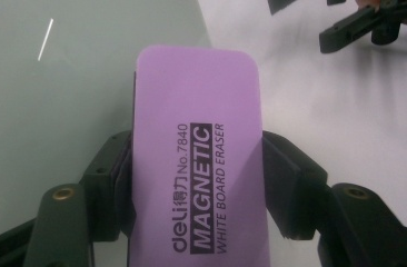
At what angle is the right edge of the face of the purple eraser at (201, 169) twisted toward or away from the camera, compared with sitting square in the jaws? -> away from the camera by 5 deg
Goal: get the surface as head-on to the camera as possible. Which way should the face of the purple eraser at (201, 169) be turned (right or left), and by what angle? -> turn it left by 13 deg
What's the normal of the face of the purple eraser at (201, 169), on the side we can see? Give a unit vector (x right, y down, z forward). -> [0.22, -0.20, -0.95]
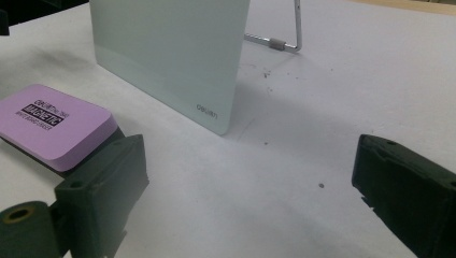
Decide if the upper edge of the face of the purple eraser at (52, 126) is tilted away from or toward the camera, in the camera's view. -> away from the camera
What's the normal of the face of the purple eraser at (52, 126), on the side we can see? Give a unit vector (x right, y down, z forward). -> [-0.09, -0.70, -0.71]
